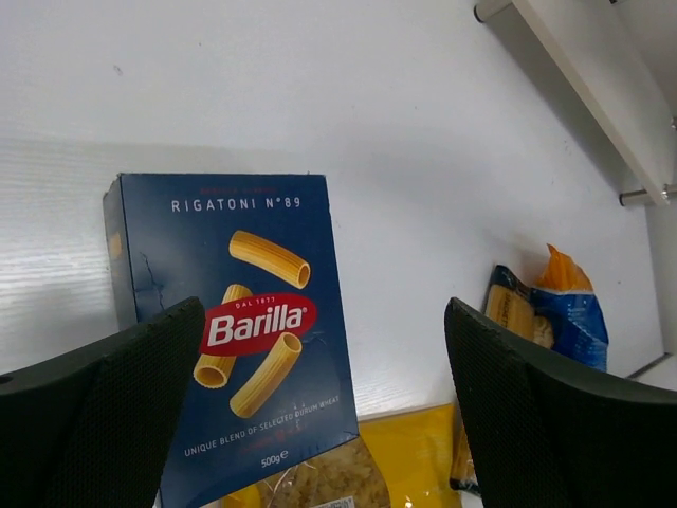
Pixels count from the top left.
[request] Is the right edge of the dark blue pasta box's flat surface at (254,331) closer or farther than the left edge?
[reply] farther
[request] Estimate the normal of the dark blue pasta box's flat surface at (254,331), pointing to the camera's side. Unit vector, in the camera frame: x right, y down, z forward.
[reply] x=0.57, y=-0.09, z=-0.82
